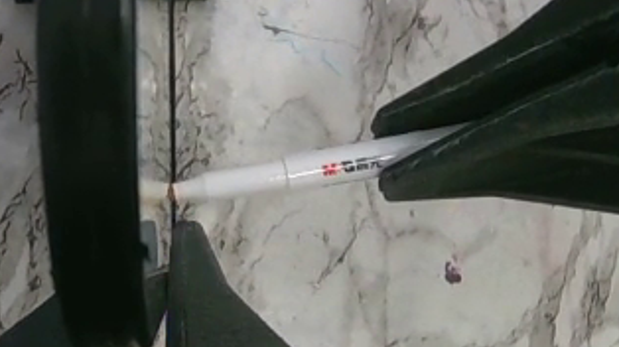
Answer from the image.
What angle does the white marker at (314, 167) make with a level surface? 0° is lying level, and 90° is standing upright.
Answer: 28°
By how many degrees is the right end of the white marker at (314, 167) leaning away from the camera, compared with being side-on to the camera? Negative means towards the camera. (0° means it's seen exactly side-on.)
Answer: 6
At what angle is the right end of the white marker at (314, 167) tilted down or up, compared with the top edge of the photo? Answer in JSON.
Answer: {"direction": "up", "degrees": 12}
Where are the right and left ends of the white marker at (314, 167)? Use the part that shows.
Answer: (464, 136) and (172, 197)
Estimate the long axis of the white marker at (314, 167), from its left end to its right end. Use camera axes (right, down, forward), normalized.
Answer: [0.97, -0.21, 0.09]
